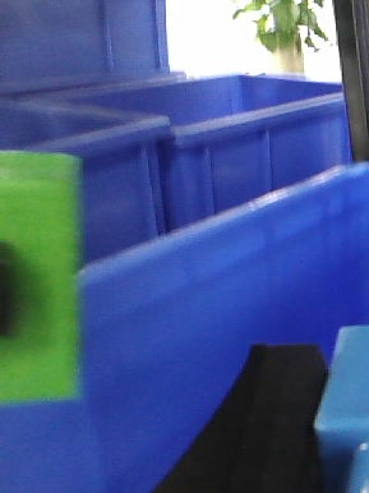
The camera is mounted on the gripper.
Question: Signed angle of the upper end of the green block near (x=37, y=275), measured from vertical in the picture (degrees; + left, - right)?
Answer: 0

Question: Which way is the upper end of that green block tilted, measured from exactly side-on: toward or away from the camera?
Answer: toward

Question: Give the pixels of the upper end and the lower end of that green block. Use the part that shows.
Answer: (x=38, y=152) and (x=36, y=401)

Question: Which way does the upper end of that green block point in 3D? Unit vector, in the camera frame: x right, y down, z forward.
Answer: x=0.04, y=-0.97, z=-0.25

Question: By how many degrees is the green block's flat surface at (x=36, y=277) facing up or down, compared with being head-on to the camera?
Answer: down by 17 degrees

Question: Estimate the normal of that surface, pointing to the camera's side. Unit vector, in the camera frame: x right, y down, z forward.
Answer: x=0.24, y=0.25, z=-0.94

